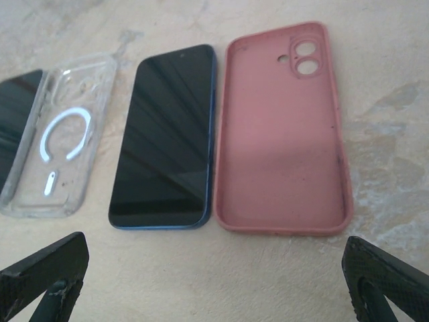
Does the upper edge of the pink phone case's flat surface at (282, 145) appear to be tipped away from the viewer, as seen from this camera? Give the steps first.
Normal (right, down, forward): (-0.29, -0.42, -0.86)
Result: yep
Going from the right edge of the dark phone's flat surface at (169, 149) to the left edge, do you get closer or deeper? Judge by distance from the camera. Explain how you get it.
Normal (right, down, forward): (-0.31, -0.40, -0.87)
Result: deeper
